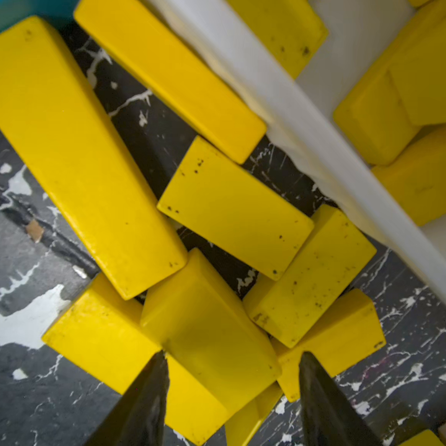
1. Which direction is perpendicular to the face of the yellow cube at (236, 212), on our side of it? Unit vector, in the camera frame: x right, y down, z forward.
(0.11, 0.30, -0.95)
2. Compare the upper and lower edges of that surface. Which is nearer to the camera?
The upper edge.
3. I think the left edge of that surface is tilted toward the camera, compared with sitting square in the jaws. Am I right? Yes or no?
Yes.
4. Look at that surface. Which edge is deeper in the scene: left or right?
The right edge.
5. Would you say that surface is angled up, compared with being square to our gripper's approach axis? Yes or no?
Yes.
